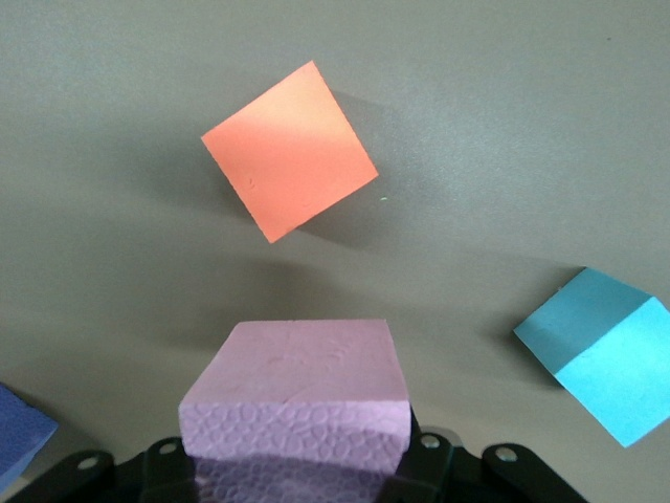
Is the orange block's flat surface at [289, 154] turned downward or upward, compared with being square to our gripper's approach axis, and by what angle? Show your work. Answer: Normal (right, down, forward): x=-0.05, y=0.22, z=-0.97
Fingers: x=0.00, y=-0.11, z=0.99
Result: 6 degrees downward
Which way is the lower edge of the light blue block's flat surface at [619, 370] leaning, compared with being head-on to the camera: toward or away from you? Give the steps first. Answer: Normal (right, down, forward): x=-0.10, y=0.20, z=-0.97
Result: away from me
